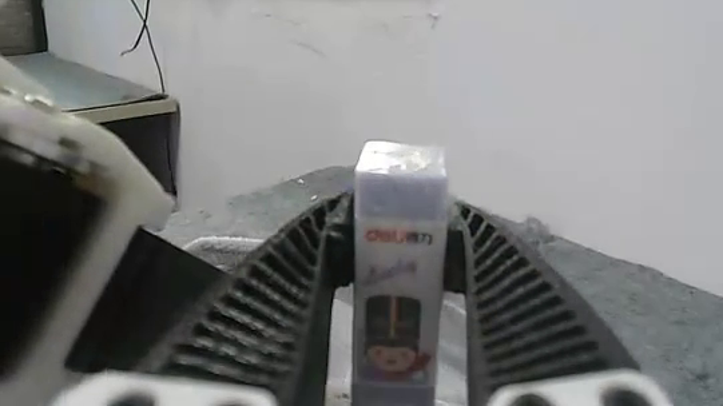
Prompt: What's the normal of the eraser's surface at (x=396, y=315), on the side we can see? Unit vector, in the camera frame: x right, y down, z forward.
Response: (-0.10, 0.49, -0.87)

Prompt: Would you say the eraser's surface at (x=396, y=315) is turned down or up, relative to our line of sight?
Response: down

